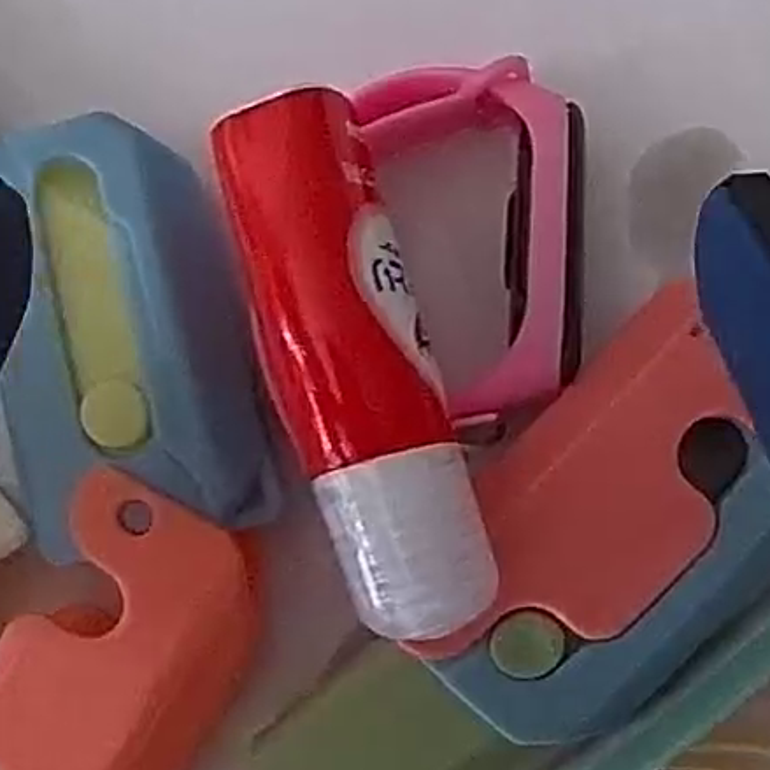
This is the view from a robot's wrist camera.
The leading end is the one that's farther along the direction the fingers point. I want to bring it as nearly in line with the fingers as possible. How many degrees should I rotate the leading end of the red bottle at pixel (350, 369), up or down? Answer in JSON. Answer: {"turn": "down", "degrees": 46}
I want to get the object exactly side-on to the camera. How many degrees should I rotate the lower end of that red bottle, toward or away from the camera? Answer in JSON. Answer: {"turn": "away", "degrees": 5}
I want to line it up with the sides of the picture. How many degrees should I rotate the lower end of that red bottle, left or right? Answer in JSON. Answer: {"turn": "left", "degrees": 17}
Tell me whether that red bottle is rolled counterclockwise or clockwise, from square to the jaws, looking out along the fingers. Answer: counterclockwise
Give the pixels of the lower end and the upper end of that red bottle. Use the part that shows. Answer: (437, 637) and (269, 97)
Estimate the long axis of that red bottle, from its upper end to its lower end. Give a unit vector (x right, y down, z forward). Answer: x=0.29, y=0.95, z=-0.06
